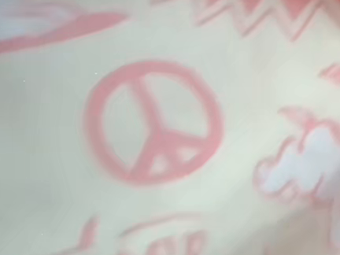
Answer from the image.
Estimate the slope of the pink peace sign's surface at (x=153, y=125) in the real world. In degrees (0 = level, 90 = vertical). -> 16 degrees
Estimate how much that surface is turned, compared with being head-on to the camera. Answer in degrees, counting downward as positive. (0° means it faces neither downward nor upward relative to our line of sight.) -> 28
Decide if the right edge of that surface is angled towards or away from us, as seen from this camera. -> towards
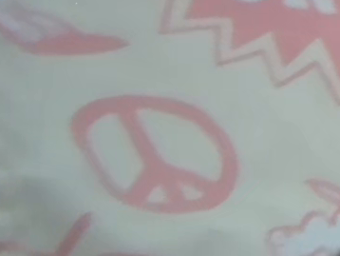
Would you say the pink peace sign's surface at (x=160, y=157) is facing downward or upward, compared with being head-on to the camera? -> down
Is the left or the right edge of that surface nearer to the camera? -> right
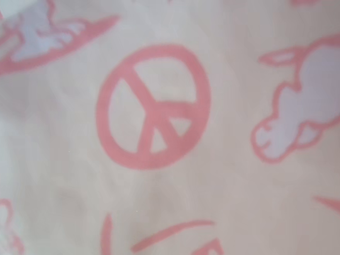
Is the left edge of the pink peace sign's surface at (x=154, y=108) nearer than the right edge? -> no
